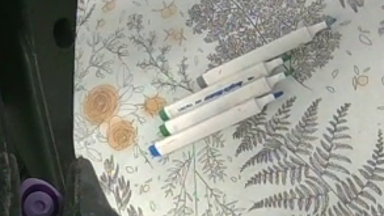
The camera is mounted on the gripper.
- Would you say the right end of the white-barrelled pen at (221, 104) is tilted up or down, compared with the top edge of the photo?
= Up.
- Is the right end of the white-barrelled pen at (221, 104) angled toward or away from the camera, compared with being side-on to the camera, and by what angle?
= Toward the camera by 8°.
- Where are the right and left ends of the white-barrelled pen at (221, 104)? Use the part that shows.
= (285, 75) and (161, 132)
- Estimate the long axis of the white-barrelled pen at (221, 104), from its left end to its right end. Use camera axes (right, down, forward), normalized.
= [0.88, -0.43, -0.19]
